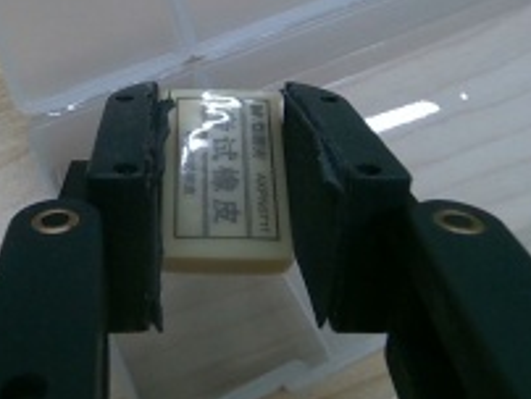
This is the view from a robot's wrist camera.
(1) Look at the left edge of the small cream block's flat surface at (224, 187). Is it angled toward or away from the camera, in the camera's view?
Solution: toward
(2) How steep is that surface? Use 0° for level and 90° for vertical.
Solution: 5 degrees
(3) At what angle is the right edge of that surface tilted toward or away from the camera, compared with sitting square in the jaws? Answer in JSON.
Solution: {"direction": "away", "degrees": 4}
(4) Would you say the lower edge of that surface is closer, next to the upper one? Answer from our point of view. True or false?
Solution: true
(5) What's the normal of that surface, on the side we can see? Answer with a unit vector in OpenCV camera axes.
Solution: (0.21, -0.45, -0.87)
